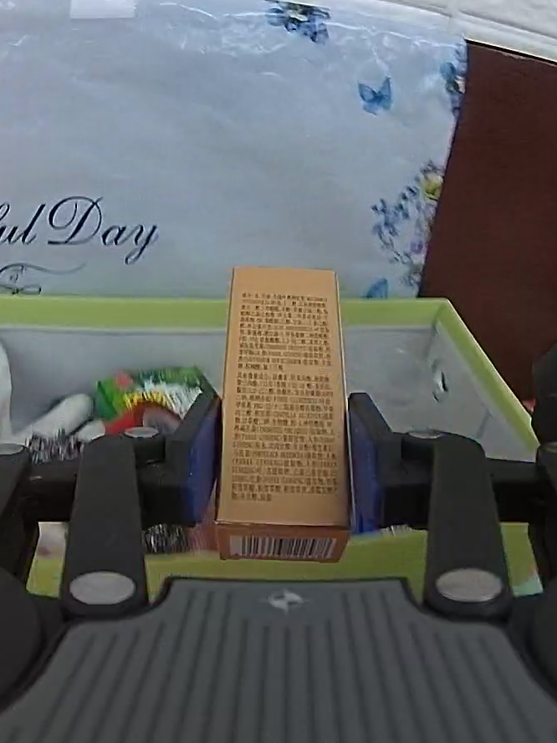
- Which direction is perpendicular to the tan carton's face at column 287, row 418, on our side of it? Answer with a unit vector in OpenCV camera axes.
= (0.04, -0.56, -0.83)
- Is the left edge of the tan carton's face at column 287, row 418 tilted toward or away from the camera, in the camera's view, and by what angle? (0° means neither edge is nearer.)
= 3 deg toward.
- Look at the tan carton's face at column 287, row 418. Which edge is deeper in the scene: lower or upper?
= Upper.
